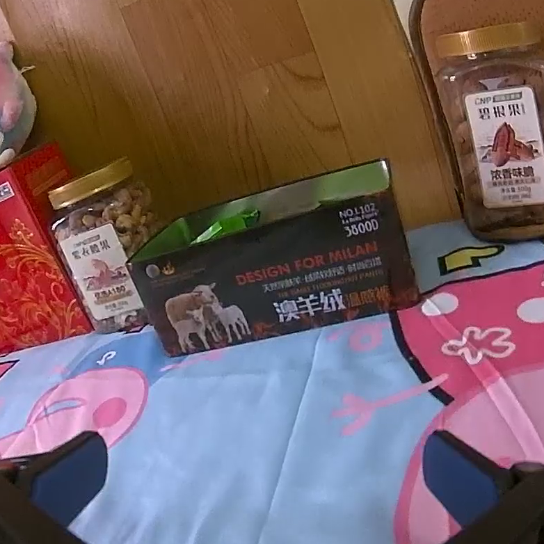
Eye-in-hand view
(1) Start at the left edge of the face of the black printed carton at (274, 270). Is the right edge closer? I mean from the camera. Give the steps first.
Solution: Normal (right, down, forward): x=-0.18, y=0.38, z=-0.91
Result: Yep.
